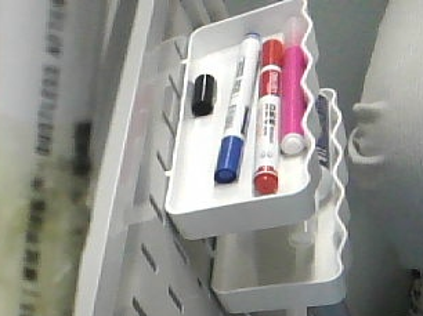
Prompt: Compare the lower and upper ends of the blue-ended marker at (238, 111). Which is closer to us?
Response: The lower end.

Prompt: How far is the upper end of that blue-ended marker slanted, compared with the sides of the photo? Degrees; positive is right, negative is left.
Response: 11

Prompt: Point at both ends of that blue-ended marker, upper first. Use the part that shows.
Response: (253, 33) and (225, 183)

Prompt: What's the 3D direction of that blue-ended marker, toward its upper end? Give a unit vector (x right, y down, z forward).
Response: x=0.12, y=-0.70, z=0.70

